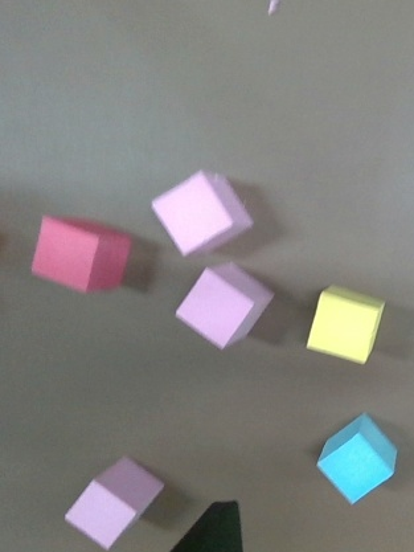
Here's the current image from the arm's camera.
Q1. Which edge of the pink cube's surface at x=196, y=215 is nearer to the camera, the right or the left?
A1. Right

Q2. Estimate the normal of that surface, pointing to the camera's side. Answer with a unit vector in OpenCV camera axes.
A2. [-0.42, 0.11, -0.90]

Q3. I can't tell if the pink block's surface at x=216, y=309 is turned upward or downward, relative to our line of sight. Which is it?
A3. Down

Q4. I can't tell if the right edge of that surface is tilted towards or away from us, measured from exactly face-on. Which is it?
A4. Towards

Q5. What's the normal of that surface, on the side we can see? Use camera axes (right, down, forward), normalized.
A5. [-0.42, 0.09, -0.90]

